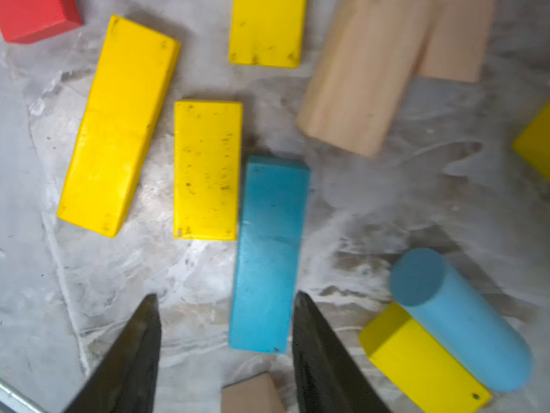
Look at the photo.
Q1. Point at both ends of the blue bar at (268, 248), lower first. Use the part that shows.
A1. (259, 355) and (276, 157)

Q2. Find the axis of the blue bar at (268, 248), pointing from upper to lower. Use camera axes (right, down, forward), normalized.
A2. [-0.11, 0.93, 0.36]

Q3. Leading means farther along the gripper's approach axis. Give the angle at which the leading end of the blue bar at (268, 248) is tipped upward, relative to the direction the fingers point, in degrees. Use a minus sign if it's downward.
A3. 73

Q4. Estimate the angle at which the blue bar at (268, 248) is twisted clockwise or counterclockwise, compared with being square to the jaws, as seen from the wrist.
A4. CW by 4 degrees.

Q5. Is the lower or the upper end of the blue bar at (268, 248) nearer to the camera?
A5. Upper.

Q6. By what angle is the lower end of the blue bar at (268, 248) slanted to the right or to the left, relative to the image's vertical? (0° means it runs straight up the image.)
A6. Left by 5 degrees.

